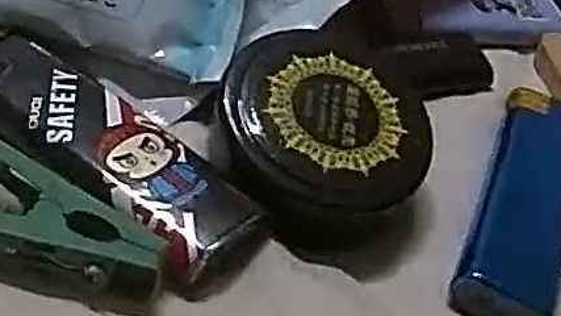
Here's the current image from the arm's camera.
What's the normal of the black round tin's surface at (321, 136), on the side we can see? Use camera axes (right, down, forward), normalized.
[0.23, -0.54, -0.81]
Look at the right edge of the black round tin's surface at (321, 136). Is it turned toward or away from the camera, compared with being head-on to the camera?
away
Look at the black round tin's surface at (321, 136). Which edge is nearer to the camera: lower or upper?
the lower edge
